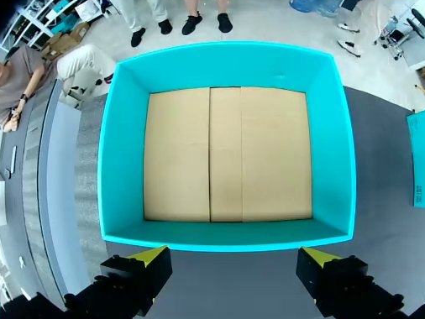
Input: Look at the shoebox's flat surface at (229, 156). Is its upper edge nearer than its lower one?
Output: no
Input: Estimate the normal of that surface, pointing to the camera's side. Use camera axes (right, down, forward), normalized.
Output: (-0.11, -0.13, -0.99)
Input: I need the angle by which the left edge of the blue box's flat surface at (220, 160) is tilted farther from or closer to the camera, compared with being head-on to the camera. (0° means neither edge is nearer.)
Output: 4 deg farther
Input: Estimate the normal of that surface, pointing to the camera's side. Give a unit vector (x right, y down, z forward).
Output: (-0.11, -0.13, -0.99)
